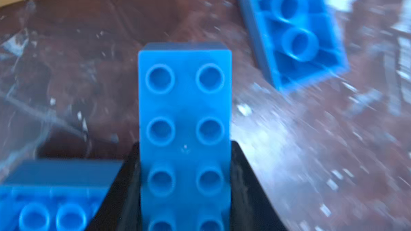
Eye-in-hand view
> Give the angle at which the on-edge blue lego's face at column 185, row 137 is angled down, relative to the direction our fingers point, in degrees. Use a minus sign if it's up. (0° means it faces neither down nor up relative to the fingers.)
-24
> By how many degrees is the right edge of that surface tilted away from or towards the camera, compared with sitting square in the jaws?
0°
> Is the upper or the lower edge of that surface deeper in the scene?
lower
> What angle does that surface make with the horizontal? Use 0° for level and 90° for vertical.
2°
